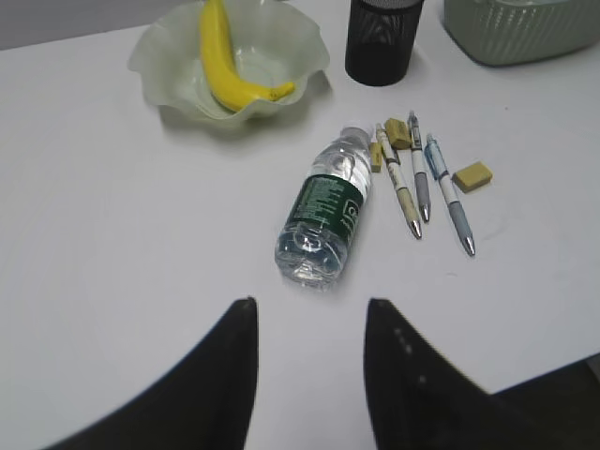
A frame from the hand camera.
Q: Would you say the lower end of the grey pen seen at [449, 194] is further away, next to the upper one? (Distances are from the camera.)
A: no
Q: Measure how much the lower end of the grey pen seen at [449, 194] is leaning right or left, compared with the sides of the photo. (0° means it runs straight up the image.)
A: right by 21 degrees
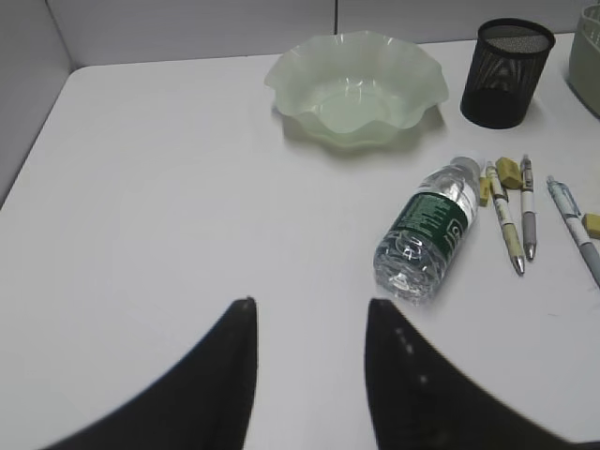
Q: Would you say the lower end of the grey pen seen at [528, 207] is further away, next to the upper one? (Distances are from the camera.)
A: no
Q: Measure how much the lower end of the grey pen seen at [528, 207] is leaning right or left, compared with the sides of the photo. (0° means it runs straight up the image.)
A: right by 2 degrees
